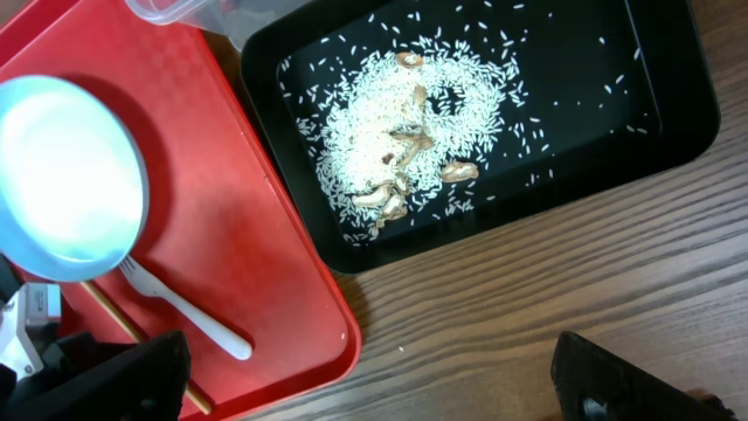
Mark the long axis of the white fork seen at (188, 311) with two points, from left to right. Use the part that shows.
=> (120, 263) and (251, 355)
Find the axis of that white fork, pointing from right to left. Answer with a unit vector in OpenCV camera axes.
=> x=-0.84, y=-0.55, z=0.05
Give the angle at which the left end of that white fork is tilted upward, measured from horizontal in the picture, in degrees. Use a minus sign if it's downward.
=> 35
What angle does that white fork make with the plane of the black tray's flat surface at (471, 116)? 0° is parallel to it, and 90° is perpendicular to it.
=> 1 deg
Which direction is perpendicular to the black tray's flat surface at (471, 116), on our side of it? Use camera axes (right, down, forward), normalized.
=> x=-0.17, y=0.20, z=-0.97
